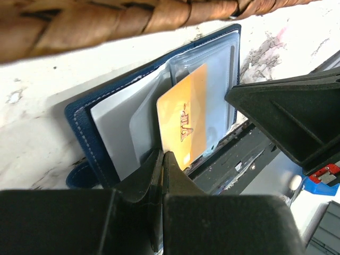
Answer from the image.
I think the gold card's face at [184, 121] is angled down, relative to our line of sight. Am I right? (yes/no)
yes

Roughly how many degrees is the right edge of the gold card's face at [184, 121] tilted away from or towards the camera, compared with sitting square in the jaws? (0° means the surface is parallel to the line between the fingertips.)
49° away

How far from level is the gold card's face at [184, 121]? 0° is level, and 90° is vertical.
6°

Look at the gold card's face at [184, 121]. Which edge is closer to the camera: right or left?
left

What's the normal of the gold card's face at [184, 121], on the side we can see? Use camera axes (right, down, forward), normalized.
x=0.75, y=0.34, z=-0.57

